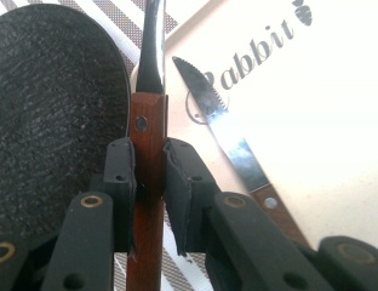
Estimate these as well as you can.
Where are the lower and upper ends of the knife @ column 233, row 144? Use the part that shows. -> column 297, row 249 and column 178, row 54
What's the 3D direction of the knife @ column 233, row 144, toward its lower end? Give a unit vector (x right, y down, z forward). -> (0.45, 0.86, -0.25)
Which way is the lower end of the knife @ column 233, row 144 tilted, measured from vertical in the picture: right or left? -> Right
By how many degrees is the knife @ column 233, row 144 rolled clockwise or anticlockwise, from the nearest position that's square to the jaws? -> Anticlockwise by 28 deg
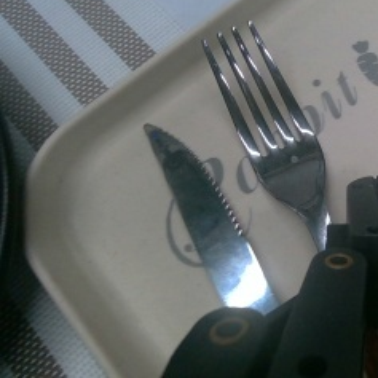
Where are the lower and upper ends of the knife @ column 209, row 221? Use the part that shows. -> column 259, row 318 and column 158, row 120
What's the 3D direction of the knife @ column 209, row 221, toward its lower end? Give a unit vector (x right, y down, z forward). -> (0.38, 0.82, -0.43)
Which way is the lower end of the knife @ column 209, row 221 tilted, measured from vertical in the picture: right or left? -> Right
